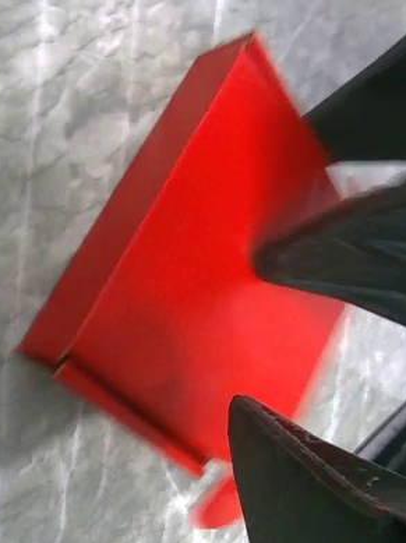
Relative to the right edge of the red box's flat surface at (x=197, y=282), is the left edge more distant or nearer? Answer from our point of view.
nearer

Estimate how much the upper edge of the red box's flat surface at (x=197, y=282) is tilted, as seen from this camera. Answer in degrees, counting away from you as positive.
-3

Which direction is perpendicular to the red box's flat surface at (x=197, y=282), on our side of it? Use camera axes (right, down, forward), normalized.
(0.69, 0.03, -0.73)

